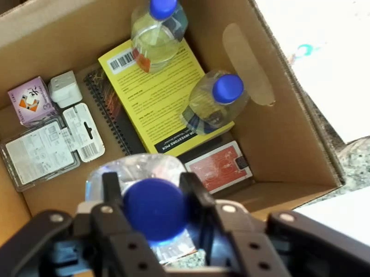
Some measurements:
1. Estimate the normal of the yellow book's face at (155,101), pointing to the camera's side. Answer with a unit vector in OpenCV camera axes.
x=0.15, y=-0.06, z=-0.99
